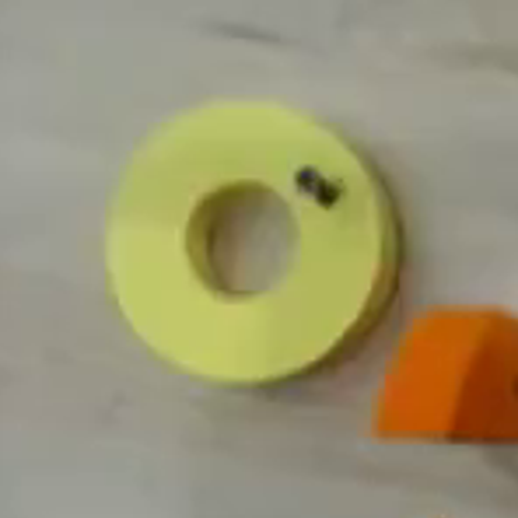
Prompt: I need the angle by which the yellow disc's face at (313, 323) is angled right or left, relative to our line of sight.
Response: Left by 24 degrees

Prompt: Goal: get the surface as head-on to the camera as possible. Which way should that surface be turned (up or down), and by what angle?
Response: Turn it down by 8 degrees

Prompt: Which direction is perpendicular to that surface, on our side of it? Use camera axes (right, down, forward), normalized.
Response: [-0.43, -0.17, -0.89]

